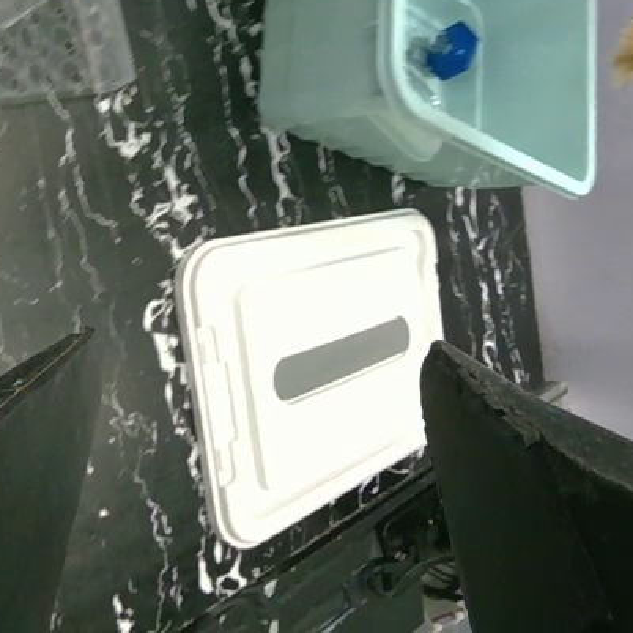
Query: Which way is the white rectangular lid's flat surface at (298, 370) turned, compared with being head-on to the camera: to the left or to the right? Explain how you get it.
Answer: Normal (right, down, forward): (0.73, 0.01, -0.69)
Result: to the right
